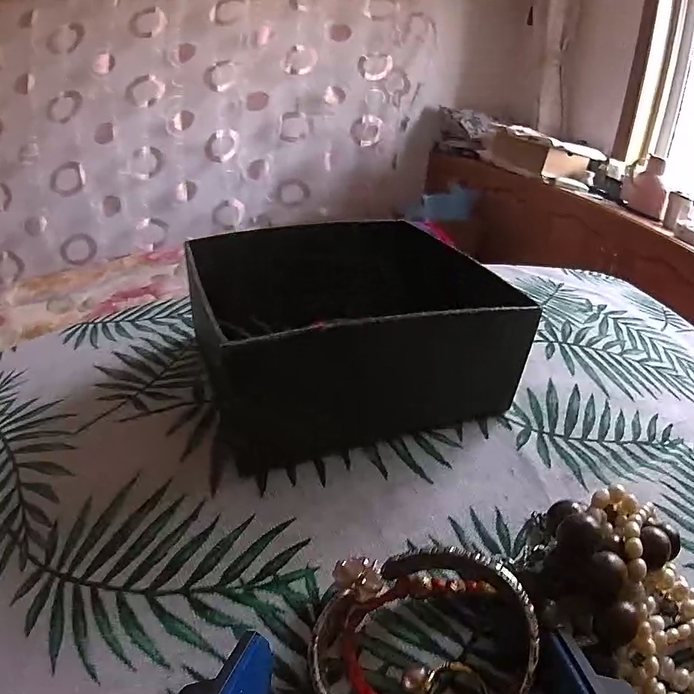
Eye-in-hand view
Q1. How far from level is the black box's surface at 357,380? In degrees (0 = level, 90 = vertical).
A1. 90°

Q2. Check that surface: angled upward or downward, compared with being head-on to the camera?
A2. Down

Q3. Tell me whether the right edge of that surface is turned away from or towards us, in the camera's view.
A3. Away

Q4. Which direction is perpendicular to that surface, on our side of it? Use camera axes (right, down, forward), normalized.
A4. x=0.37, y=0.49, z=-0.79

